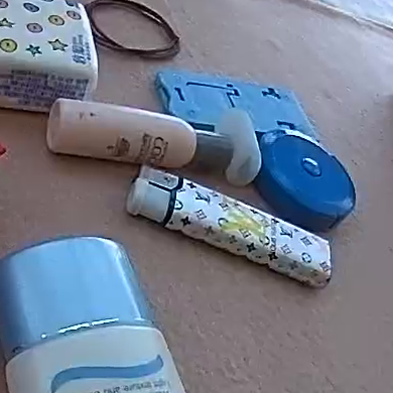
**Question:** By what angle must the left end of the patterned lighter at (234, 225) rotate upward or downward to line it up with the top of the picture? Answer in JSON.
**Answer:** {"turn": "down", "degrees": 23}

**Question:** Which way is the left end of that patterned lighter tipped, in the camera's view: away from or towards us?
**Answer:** Towards

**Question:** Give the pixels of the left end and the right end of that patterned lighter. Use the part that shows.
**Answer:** (132, 184) and (333, 271)

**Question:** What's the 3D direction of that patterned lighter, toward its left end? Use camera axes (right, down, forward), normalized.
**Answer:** x=-0.90, y=-0.37, z=-0.21

